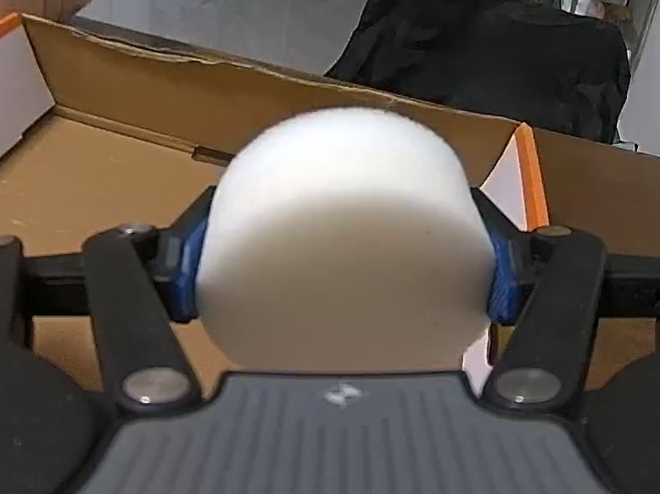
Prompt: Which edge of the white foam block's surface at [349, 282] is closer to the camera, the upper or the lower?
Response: upper

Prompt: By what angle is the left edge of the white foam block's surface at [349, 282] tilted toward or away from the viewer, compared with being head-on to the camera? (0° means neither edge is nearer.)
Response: 6° toward

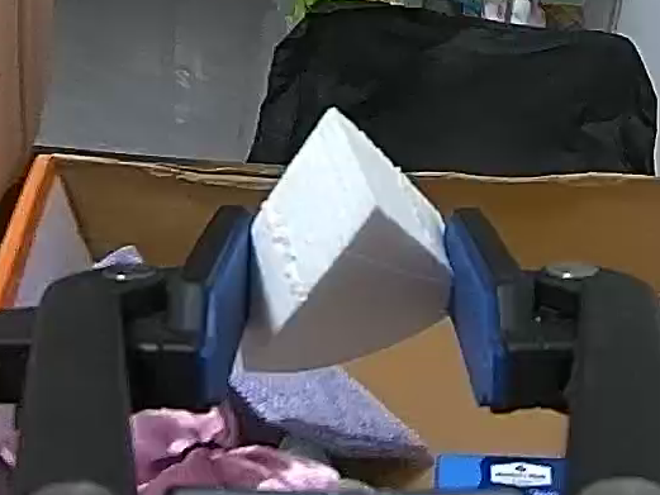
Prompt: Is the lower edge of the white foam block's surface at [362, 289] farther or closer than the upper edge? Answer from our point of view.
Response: farther

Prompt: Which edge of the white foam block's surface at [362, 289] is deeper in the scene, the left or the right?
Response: right

